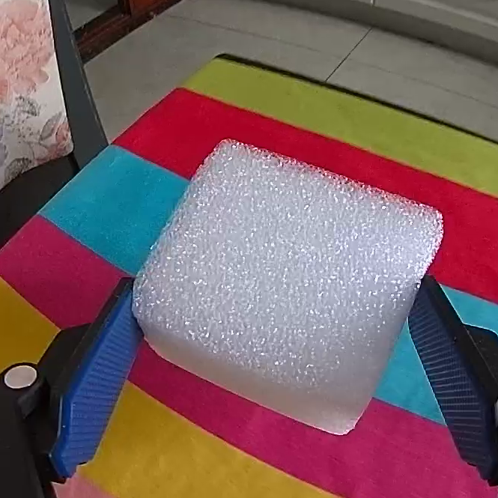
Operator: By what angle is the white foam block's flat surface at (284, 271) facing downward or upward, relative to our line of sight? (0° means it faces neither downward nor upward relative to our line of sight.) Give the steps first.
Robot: Normal (right, down, forward): (-0.06, -0.36, -0.93)
Result: Up by 18 degrees.
